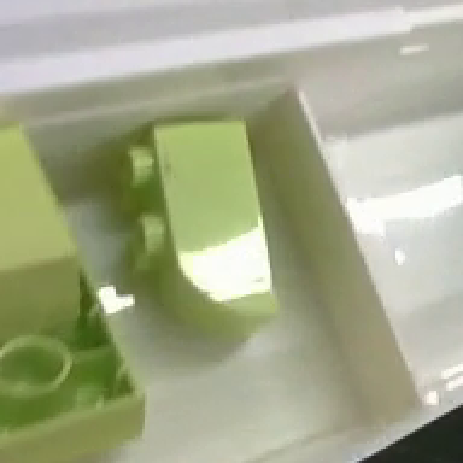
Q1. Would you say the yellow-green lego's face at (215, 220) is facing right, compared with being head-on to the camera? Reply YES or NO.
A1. YES

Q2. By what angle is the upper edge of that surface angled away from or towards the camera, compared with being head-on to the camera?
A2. 16 degrees away from the camera.

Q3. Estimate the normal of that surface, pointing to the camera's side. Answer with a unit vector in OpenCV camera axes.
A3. x=0.23, y=-0.27, z=-0.94

